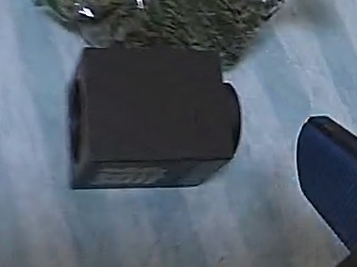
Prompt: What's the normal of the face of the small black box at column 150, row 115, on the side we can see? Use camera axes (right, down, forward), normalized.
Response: x=0.25, y=-0.23, z=-0.94

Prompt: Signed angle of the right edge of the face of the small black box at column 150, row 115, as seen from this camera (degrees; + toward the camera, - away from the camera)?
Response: -13

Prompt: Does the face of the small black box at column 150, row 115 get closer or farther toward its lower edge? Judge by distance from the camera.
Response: Closer

